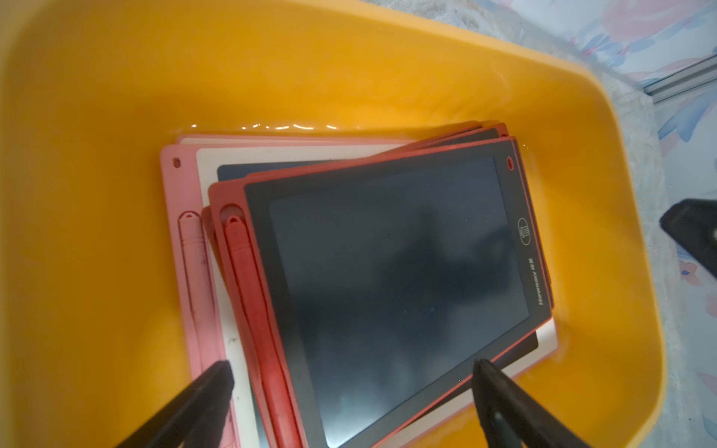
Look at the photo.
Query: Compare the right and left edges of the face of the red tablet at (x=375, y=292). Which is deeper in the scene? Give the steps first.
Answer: Normal (right, down, forward): [0.42, -0.12, -0.90]
Result: the right edge
